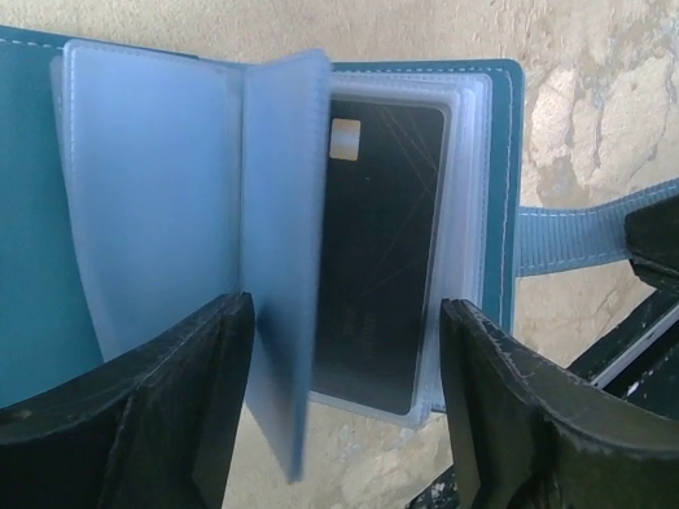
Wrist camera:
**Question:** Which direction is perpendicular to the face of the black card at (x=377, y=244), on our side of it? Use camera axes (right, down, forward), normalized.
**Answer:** [-0.28, 0.14, -0.95]

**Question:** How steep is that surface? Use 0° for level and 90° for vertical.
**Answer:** 43 degrees

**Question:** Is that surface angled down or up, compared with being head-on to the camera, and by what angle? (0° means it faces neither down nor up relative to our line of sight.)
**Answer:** 7 degrees down

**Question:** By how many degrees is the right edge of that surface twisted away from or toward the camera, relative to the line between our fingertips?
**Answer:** 13 degrees toward

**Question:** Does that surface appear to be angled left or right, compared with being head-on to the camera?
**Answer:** left

